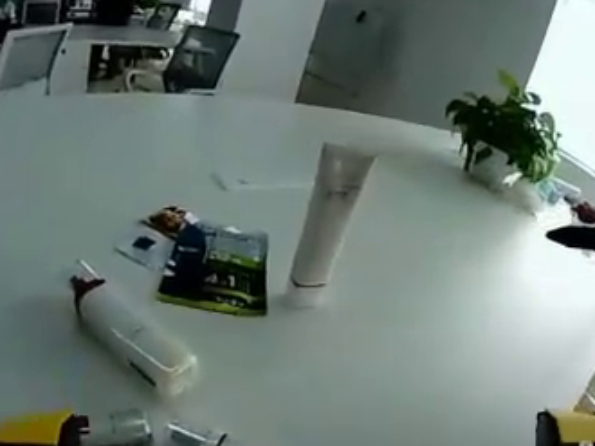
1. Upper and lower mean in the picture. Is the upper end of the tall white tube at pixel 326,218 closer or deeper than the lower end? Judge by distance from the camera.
Closer.
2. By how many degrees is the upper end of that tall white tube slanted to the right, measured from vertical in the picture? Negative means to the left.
17
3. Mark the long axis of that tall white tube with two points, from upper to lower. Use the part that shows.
349,146 and 304,291
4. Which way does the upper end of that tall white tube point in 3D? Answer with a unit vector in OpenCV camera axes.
x=0.23, y=-0.85, z=-0.47
